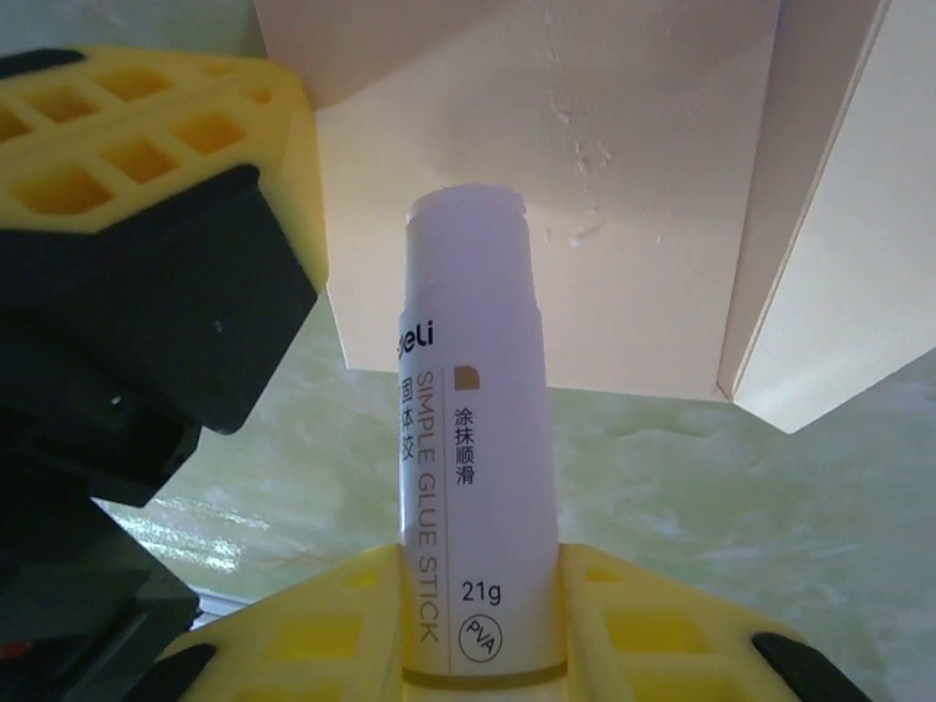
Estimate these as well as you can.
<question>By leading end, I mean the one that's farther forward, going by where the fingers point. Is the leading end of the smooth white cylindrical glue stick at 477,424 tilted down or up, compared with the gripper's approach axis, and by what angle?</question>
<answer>48° up</answer>
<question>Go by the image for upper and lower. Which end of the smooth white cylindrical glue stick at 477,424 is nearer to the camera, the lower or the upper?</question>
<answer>Lower</answer>
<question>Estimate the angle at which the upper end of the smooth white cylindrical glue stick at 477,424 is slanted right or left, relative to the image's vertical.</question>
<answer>1° left</answer>
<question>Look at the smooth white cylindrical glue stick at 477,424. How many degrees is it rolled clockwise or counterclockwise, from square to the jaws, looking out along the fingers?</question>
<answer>0°</answer>
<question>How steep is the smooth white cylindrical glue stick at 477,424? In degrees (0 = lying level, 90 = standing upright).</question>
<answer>59°</answer>
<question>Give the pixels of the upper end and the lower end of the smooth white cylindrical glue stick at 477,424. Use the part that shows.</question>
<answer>472,186 and 483,685</answer>
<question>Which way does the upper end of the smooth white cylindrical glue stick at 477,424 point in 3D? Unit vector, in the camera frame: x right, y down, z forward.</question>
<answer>(-0.02, -0.95, 0.30)</answer>
